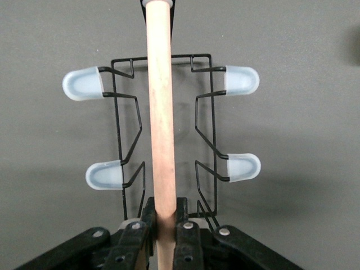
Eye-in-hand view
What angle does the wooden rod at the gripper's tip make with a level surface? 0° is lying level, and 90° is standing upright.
3°

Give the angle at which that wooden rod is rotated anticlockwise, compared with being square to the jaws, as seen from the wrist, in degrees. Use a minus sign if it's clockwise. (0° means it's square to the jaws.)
1

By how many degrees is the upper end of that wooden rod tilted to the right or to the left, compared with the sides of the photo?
2° left

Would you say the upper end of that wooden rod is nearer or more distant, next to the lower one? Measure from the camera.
nearer

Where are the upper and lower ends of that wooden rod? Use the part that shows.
[157, 0] and [169, 269]

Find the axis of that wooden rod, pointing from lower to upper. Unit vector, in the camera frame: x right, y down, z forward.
(-0.03, -0.99, -0.14)

